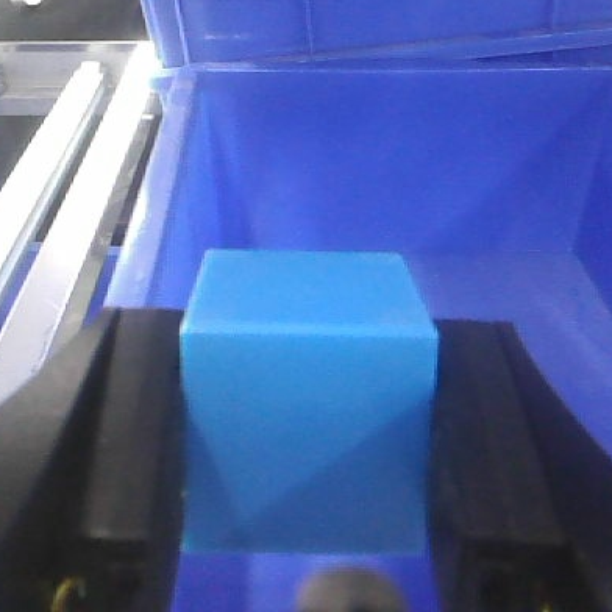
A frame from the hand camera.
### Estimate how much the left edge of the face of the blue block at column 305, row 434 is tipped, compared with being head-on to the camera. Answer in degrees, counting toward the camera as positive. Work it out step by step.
Normal (right, down, forward): (0.01, 0.44, -0.90)
Result: 1

